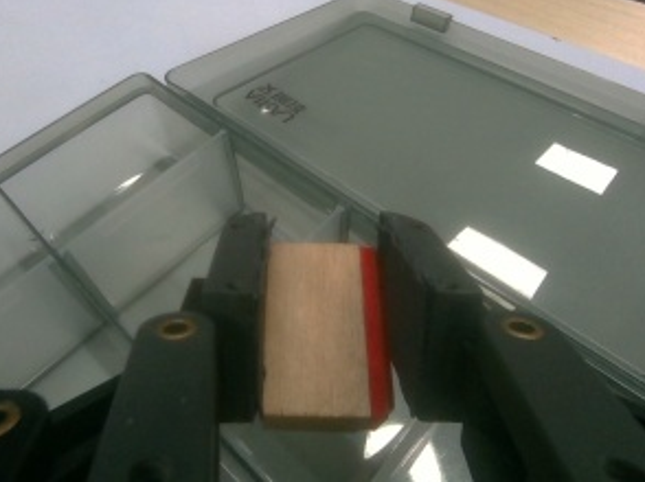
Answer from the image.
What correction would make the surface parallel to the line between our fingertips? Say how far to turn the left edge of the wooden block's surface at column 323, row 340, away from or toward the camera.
turn it 4 degrees away from the camera
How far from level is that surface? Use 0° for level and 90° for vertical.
8 degrees
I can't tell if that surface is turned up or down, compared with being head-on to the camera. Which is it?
up
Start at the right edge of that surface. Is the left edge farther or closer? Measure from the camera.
closer
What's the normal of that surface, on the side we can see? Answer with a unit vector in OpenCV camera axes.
(0.14, -0.57, -0.81)
